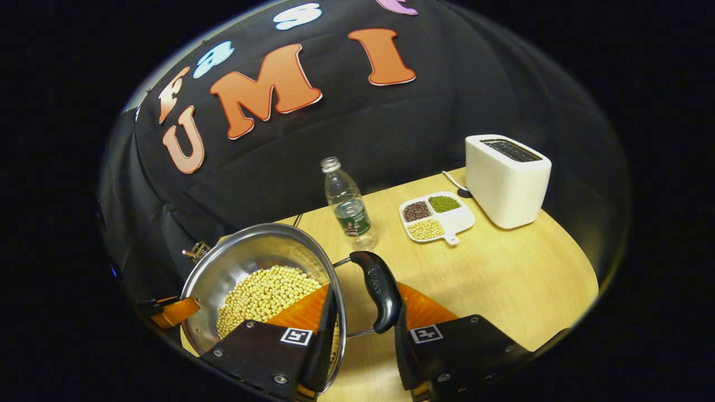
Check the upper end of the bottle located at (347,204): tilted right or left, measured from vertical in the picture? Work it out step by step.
Ends: upper (327,158); lower (368,250)
Result: left

